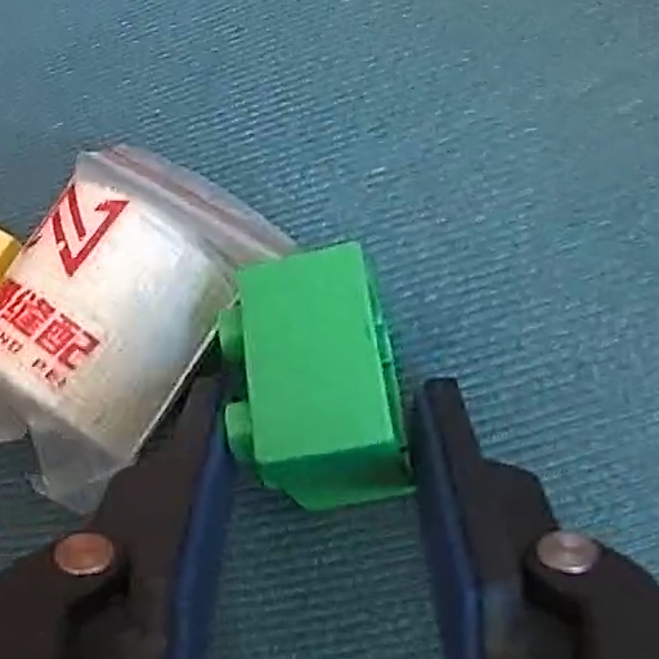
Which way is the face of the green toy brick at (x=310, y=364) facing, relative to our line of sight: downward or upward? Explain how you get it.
Normal (right, down, forward): (-0.20, -0.44, -0.88)
Result: Upward.
